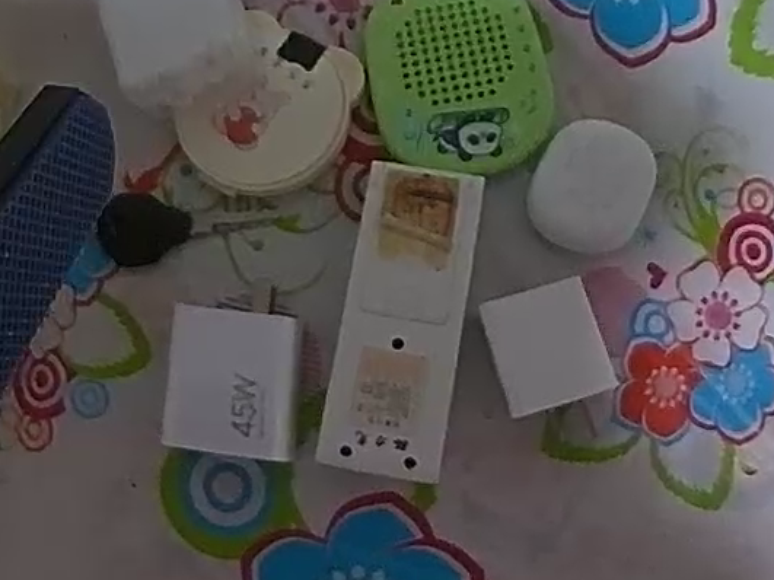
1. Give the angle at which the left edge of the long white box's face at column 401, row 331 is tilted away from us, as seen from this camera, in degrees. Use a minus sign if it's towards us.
3
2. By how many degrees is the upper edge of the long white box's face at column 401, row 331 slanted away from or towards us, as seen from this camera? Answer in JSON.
{"direction": "away", "degrees": 6}
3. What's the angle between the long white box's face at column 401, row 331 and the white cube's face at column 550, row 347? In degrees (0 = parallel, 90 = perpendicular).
2°.
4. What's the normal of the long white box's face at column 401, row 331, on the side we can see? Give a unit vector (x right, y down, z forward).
x=-0.07, y=-0.15, z=-0.99
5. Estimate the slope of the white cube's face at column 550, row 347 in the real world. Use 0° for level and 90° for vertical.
1°.
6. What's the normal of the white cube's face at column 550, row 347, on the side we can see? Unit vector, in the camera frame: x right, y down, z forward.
x=-0.07, y=-0.18, z=-0.98
